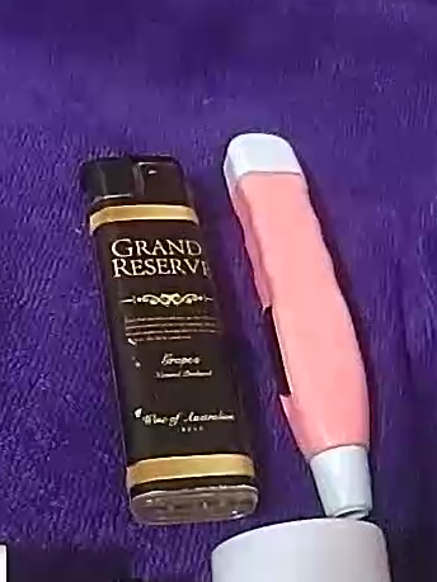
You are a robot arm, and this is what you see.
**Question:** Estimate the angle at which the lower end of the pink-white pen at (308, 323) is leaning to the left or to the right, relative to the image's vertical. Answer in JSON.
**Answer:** {"direction": "right", "degrees": 16}

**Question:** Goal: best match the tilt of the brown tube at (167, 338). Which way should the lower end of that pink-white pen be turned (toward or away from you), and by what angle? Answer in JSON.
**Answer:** {"turn": "none", "degrees": 0}

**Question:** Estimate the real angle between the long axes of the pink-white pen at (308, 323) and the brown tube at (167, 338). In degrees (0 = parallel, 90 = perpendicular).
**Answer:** 0 degrees.

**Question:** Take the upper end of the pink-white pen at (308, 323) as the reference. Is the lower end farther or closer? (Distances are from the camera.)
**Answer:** Closer.

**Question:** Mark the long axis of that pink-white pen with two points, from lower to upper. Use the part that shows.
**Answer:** (356, 518) and (245, 132)

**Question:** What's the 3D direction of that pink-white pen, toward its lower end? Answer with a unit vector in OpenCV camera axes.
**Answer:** [0.20, 0.82, -0.54]

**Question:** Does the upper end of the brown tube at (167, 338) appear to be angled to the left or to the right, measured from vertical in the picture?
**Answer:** Left.

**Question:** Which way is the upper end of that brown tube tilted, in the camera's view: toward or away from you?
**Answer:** Away.

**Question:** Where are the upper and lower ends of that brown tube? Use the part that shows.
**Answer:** (128, 152) and (198, 525)

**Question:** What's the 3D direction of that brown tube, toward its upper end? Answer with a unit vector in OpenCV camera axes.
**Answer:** [-0.20, -0.82, 0.54]

